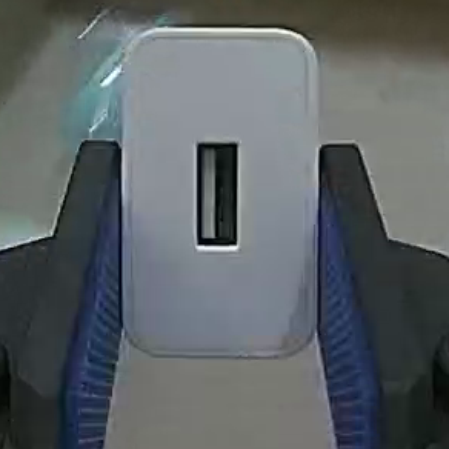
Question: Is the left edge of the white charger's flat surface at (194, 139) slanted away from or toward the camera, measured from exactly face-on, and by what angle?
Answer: 4 deg away.

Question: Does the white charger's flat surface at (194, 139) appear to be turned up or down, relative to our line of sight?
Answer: Up.

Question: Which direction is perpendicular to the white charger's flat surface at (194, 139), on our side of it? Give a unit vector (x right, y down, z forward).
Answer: [-0.04, -0.14, -0.99]

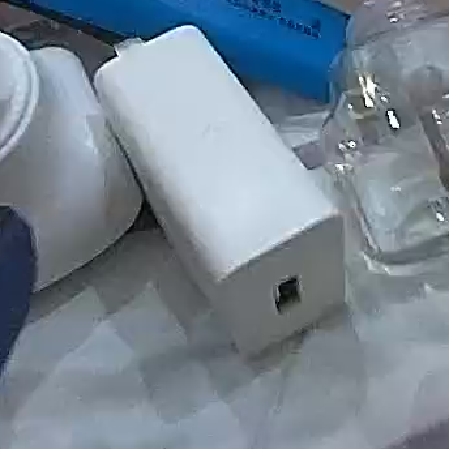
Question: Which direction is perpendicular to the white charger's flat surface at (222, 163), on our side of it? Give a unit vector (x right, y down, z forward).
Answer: [-0.20, -0.43, -0.88]

